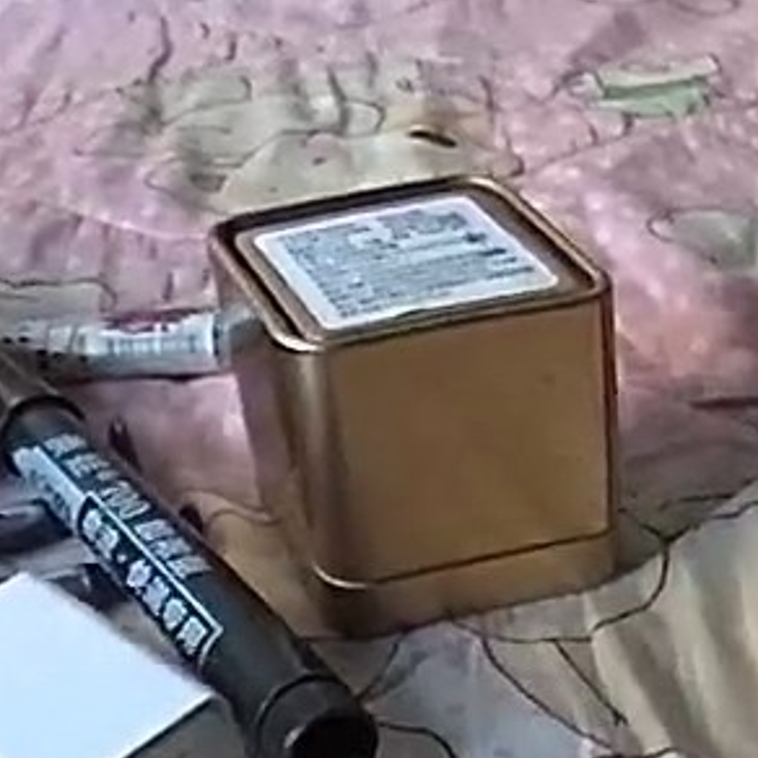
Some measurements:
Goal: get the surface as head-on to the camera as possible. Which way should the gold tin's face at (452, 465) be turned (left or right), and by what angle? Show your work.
Normal (right, down, forward): x=0.27, y=0.39, z=-0.88
Result: turn it left by 19 degrees
